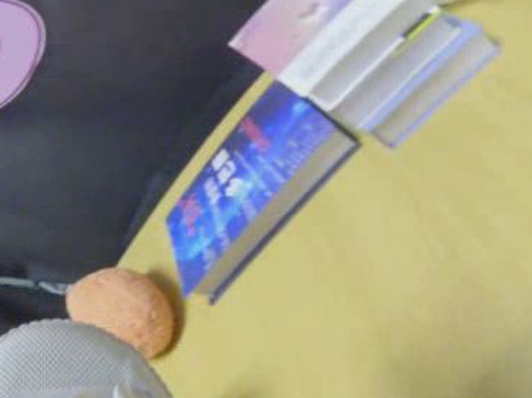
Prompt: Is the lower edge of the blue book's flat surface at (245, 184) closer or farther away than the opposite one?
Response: Closer

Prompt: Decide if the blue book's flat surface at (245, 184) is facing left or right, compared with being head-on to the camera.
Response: Left

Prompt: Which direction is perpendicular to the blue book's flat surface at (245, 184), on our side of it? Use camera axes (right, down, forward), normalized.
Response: (-0.75, -0.38, -0.54)

